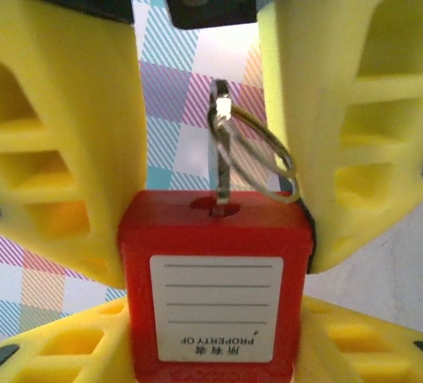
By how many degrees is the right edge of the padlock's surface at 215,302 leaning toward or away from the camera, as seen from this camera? 0 deg
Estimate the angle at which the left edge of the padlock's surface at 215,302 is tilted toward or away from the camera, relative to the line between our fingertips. away from the camera by 1 deg
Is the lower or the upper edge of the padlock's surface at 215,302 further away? the lower edge
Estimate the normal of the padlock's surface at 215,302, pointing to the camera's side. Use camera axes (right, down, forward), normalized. (-0.01, 0.37, -0.93)
